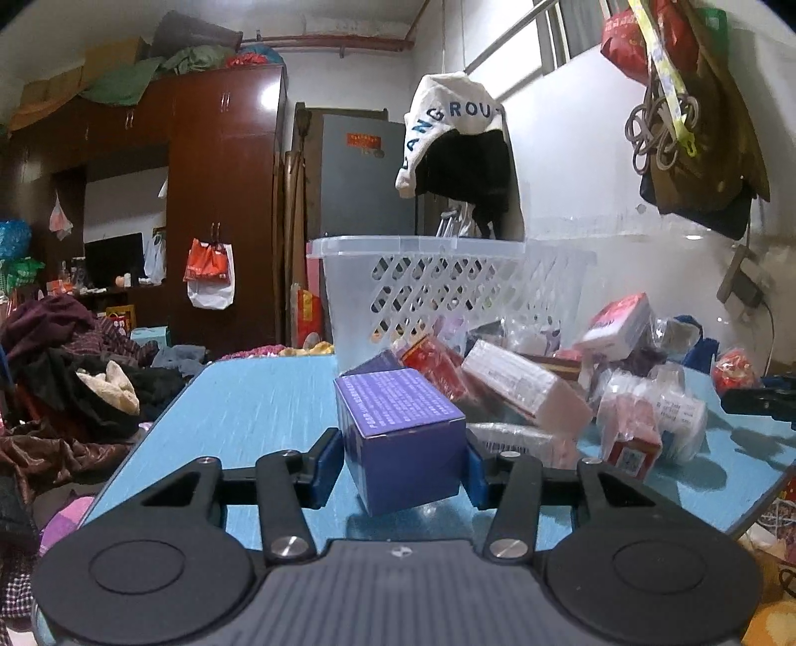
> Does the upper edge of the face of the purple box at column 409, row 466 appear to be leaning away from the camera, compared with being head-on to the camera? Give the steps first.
Normal (right, down, forward): (0.26, 0.20, -0.95)
Result: No.
